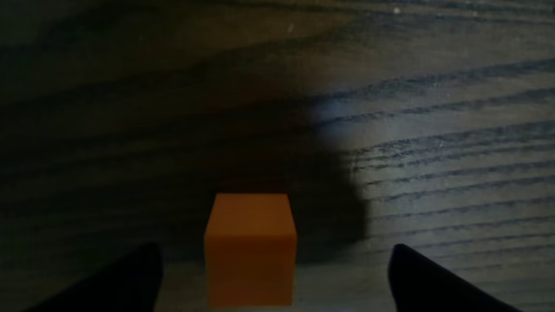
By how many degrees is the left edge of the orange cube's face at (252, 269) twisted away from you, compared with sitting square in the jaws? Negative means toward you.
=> -6
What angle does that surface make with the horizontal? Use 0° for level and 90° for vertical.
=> 6°
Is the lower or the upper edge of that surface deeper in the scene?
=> Lower
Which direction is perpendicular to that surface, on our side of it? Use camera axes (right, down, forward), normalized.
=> (0.06, 0.22, -0.97)
